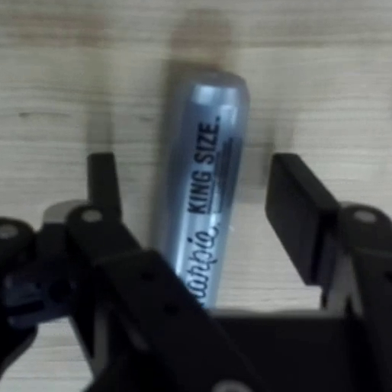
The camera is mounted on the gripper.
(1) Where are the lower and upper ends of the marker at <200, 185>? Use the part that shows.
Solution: <186, 303> and <213, 70>
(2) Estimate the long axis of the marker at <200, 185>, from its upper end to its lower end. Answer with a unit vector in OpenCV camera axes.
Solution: x=-0.11, y=0.89, z=0.44
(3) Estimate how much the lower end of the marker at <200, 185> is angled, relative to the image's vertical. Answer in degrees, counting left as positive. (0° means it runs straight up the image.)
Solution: 7
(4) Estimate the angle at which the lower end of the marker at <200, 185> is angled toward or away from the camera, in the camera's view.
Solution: 26 degrees away
